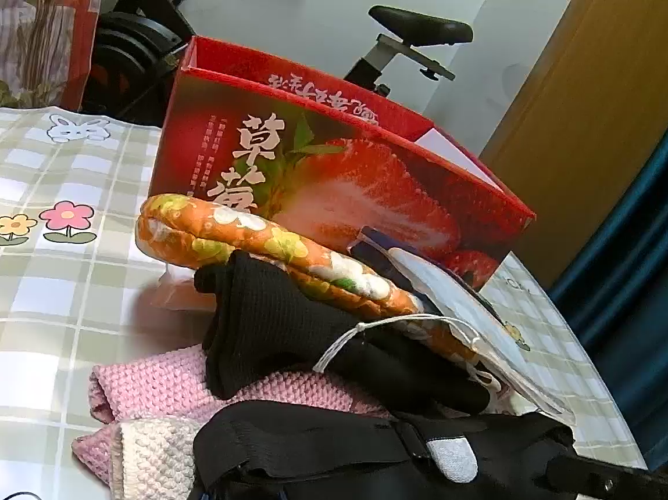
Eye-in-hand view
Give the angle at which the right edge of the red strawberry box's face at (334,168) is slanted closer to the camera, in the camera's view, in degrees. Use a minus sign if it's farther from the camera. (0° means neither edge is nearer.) -14
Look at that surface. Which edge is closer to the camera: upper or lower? Upper
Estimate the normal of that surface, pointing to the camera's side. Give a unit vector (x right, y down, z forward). (0.20, 0.55, -0.81)
